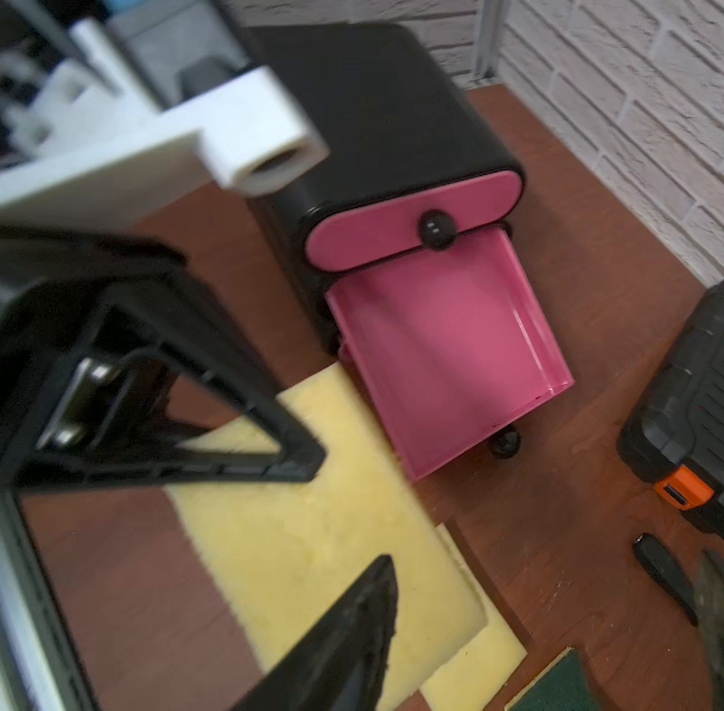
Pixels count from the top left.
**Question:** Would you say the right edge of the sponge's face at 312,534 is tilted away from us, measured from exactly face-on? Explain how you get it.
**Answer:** Normal (right, down, forward): (-0.28, -0.43, -0.86)
Result: Nope.

